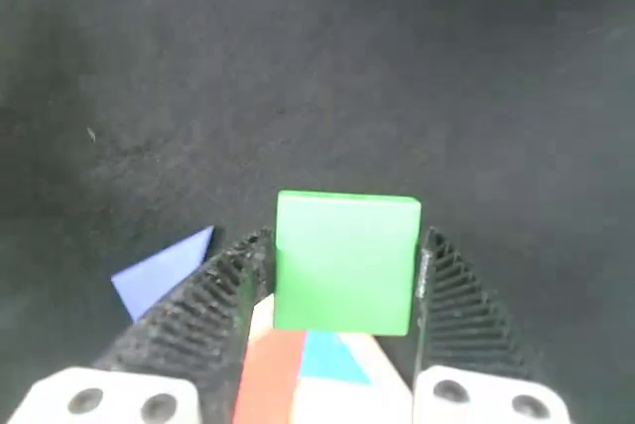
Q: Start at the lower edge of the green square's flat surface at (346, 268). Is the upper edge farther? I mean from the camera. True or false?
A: false
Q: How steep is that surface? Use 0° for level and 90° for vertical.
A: 10°
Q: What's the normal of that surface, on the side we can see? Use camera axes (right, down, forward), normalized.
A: [-0.04, 0.23, -0.97]
